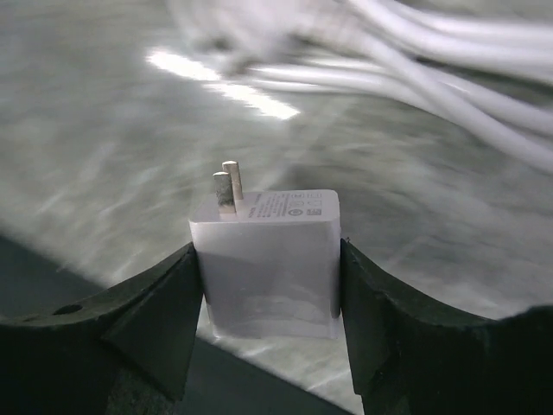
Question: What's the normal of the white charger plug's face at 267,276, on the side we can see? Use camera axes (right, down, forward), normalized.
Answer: x=-0.15, y=0.38, z=-0.91

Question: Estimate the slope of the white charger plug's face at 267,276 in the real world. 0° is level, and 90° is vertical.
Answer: 10°

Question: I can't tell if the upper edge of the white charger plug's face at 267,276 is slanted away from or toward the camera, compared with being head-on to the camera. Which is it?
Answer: Toward

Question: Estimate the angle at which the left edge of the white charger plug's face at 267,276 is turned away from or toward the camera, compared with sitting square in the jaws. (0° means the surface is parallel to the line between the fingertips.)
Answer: Away by 7°

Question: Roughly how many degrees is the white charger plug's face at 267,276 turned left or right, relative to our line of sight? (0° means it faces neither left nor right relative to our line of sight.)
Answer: Left by 12°

